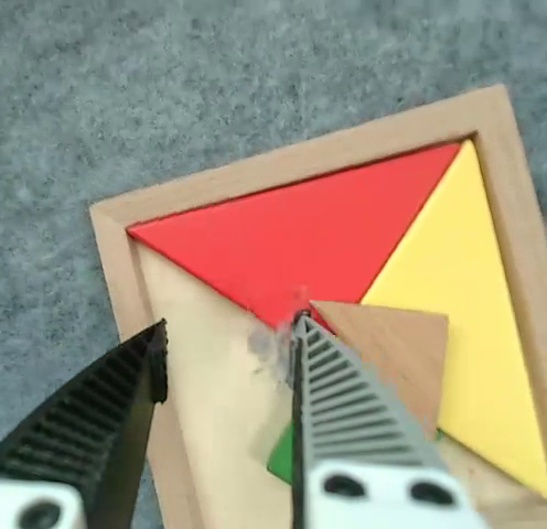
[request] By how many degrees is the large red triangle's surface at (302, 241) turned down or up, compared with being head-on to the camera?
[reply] 3° up.
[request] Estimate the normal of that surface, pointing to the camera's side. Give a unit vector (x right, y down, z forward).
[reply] [-0.04, -0.01, -1.00]
